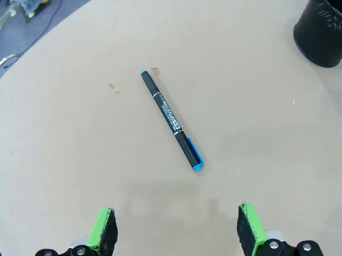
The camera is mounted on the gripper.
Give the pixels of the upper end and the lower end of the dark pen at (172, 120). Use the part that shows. (142, 71) and (201, 169)
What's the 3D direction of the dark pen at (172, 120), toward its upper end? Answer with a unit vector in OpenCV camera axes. [-0.49, -0.84, 0.23]
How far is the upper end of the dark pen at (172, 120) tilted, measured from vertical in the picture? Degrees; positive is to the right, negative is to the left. -31
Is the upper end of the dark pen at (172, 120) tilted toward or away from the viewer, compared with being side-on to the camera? Away.
